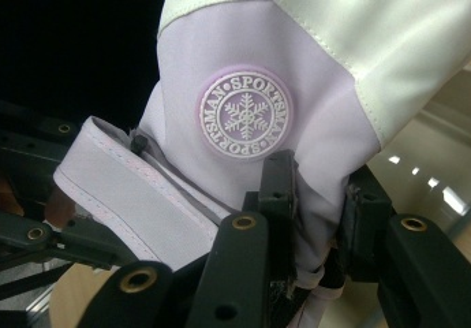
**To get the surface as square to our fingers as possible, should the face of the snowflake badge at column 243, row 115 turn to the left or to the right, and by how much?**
turn it 4 degrees right

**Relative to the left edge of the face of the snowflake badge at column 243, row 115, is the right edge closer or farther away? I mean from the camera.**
closer

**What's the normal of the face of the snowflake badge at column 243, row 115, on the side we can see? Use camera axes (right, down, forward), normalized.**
[-0.22, 0.27, -0.94]

